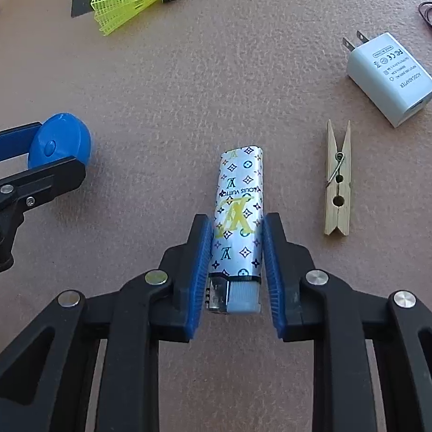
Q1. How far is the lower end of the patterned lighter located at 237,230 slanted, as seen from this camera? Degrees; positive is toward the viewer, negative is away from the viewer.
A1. 17

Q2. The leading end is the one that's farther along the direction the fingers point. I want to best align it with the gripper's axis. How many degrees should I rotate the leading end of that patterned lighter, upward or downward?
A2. Turn it 44° down.

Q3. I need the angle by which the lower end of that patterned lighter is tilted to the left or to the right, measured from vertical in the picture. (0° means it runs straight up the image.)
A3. 2° left.

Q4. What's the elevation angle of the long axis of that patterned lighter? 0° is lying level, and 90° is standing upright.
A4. 9°.

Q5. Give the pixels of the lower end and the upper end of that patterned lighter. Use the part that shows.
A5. 234,313 and 241,145

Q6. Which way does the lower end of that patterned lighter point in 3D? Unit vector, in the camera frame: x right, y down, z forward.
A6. [-0.07, 0.95, -0.31]

